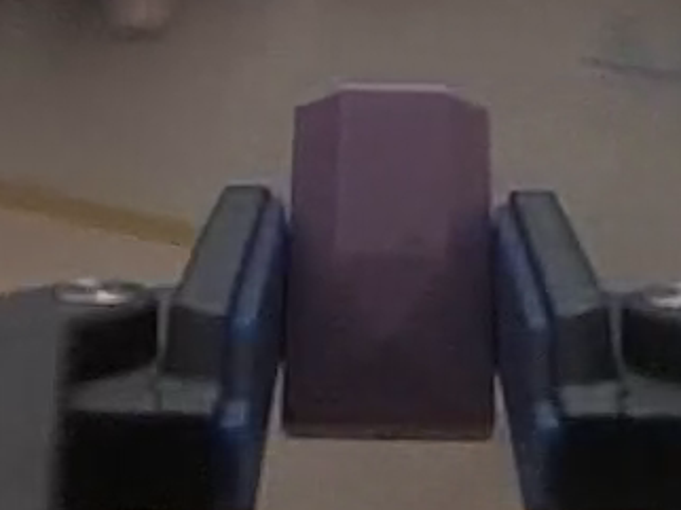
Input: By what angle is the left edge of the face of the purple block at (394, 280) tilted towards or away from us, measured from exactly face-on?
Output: 2 degrees towards
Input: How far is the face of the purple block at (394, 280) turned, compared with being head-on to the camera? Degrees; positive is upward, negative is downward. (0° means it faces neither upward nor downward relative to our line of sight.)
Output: 13
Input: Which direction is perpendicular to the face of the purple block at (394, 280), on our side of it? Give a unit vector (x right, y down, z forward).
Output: [0.01, -0.25, -0.97]
